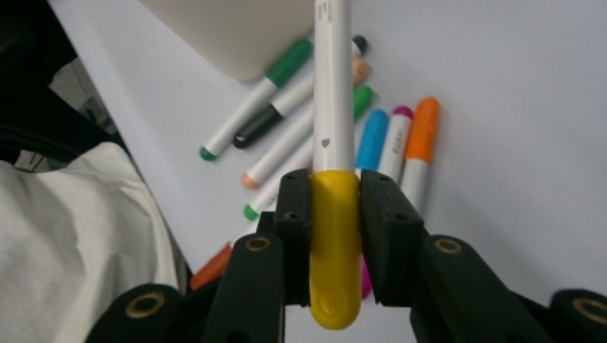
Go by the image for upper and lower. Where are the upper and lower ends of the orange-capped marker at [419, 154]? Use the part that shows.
[429, 97] and [408, 208]
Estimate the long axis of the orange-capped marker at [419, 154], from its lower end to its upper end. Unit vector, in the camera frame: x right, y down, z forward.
[0.24, -0.96, 0.16]
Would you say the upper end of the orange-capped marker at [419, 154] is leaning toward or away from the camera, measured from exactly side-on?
Away from the camera.
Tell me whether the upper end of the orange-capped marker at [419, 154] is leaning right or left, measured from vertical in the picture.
Right.
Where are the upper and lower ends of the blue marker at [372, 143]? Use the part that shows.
[381, 109] and [362, 177]
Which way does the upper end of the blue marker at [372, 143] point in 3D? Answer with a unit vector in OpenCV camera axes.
[0.30, -0.93, 0.21]
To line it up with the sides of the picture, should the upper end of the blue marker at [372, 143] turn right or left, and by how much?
Turn it left by 16 degrees.
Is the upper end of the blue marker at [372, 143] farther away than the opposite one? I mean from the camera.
Yep.
